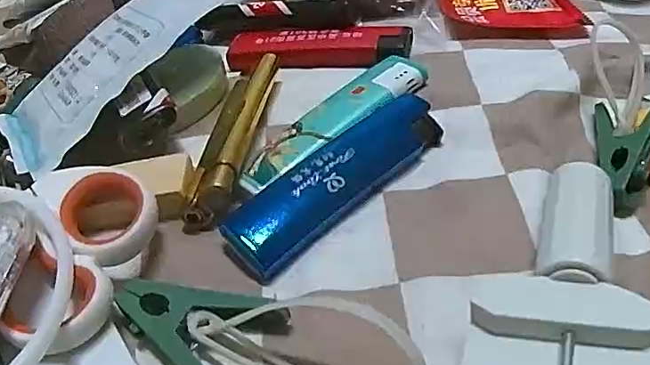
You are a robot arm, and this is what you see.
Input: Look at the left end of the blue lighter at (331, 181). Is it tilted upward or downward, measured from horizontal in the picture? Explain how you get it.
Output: Ends: left (236, 259); right (430, 108)
Result: Down.
